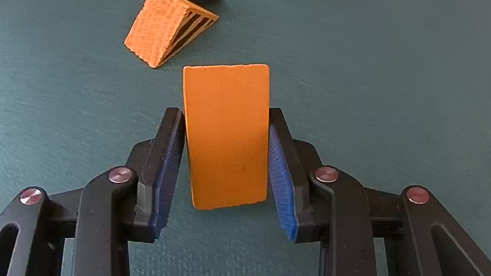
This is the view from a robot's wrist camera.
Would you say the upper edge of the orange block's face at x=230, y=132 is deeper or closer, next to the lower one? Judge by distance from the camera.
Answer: Closer
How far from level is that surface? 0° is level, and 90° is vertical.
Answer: 50°
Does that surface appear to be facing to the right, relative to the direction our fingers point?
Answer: Yes
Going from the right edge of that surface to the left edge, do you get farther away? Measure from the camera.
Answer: No
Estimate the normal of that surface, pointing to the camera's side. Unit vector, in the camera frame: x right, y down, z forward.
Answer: x=0.22, y=0.42, z=-0.88
